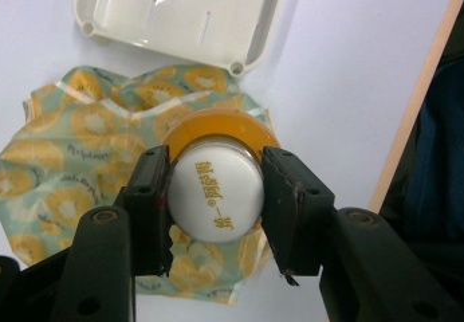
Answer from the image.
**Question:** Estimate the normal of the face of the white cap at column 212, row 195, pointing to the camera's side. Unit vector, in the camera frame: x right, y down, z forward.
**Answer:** (0.07, 0.21, -0.98)

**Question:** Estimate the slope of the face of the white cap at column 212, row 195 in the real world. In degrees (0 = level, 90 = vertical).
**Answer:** 8 deg.

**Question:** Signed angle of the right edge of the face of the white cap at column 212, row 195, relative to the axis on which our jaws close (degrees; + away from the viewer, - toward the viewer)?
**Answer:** -4

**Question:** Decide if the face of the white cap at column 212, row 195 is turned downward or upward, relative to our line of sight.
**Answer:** Down.

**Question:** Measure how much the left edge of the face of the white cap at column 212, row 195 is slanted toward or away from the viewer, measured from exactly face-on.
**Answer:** 0 deg.

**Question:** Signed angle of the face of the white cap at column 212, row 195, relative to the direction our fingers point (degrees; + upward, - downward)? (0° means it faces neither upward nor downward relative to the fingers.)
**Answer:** 6

